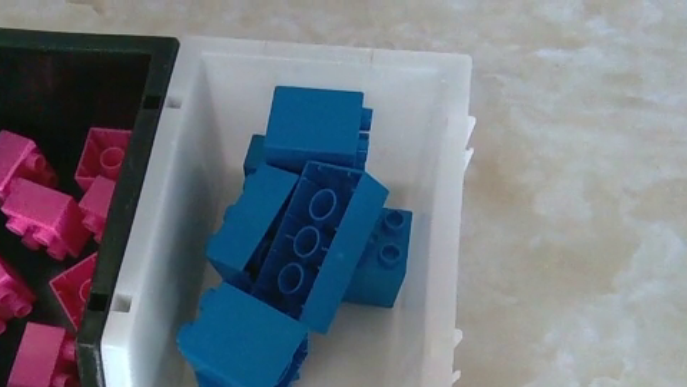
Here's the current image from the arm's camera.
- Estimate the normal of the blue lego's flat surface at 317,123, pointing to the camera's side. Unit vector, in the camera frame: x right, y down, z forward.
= x=0.04, y=-0.52, z=-0.85
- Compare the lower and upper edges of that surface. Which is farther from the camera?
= Upper
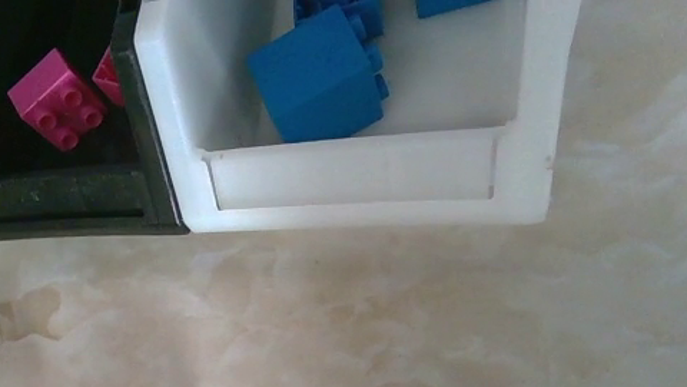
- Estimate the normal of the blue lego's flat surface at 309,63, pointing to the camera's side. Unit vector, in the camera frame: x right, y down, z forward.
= x=-0.16, y=-0.40, z=-0.90
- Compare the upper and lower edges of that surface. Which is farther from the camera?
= Upper
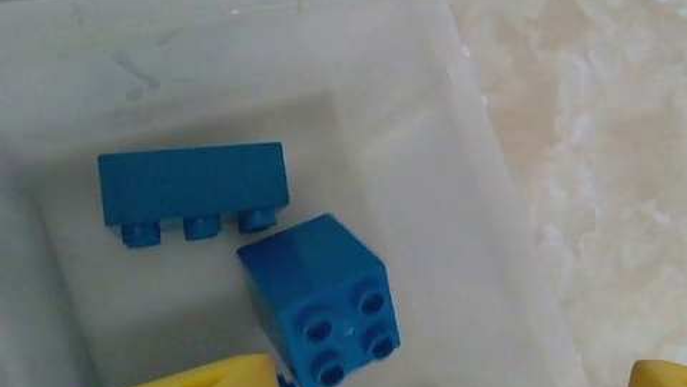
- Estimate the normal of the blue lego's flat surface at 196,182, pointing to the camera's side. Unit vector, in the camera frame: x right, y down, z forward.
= x=0.30, y=-0.12, z=-0.95
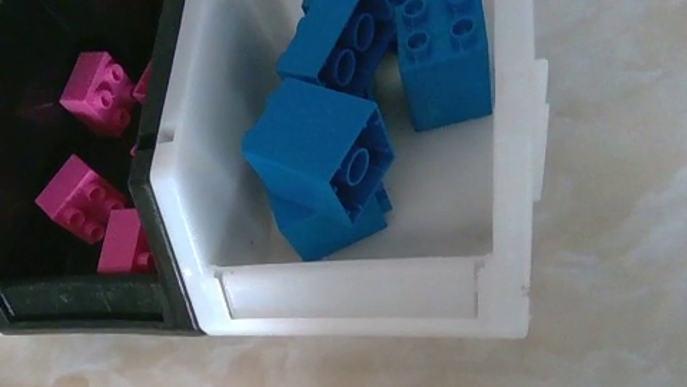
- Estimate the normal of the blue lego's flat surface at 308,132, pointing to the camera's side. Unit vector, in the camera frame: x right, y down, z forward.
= x=-0.28, y=-0.50, z=-0.82
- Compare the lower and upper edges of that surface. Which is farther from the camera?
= Upper
